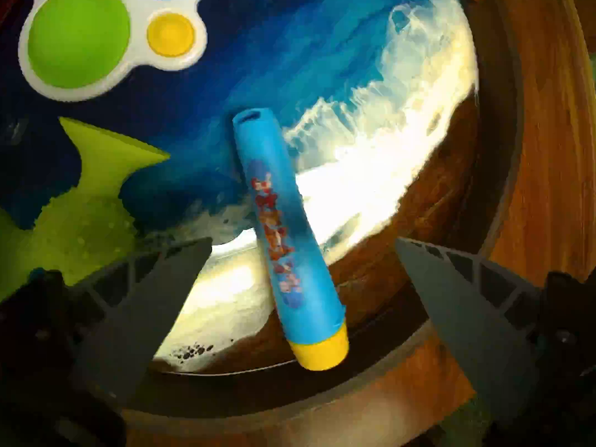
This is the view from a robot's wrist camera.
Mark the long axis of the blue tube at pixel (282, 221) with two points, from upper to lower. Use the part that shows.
(250, 109) and (319, 343)
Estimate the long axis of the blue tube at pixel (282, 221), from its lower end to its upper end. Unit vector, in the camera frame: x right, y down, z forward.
[-0.28, -0.95, -0.12]
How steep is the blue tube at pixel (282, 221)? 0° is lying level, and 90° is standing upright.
10 degrees.
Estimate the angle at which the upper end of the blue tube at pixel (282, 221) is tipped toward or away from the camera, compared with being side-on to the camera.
7 degrees toward.
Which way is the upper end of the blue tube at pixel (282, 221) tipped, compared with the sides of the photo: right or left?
Left.
